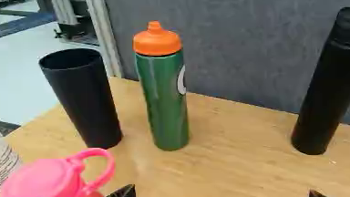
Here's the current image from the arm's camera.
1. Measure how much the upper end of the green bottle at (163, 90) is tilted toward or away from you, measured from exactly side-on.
27° toward
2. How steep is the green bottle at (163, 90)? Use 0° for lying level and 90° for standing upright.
86°
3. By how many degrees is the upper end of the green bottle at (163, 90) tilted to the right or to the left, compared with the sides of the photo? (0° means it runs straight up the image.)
8° left
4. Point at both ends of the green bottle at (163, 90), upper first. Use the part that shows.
(154, 21) and (171, 150)
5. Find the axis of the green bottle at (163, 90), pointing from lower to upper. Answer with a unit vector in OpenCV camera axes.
[-0.07, -0.89, -0.45]
